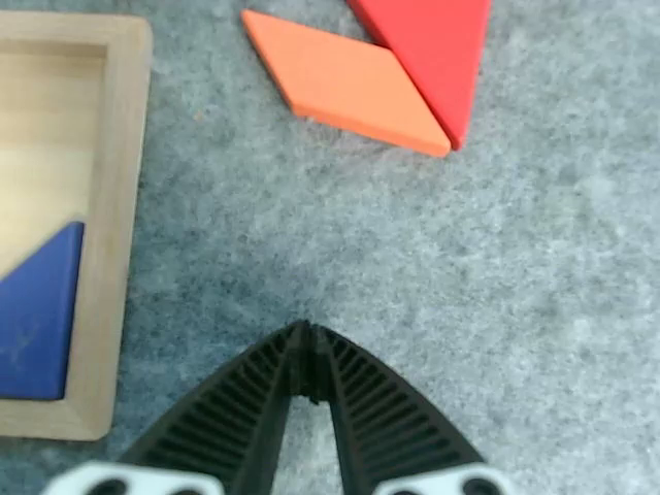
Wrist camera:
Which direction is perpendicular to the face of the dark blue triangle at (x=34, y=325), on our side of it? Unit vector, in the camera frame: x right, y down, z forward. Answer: x=0.00, y=-0.16, z=-0.99
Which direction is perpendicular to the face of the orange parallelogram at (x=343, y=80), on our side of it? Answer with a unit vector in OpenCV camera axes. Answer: x=0.00, y=-0.16, z=-0.99
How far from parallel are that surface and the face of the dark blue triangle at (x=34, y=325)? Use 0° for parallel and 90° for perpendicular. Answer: 0°
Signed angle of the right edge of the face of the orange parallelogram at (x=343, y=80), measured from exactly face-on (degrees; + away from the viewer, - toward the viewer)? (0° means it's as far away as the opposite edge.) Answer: 2
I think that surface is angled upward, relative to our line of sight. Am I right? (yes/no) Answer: yes
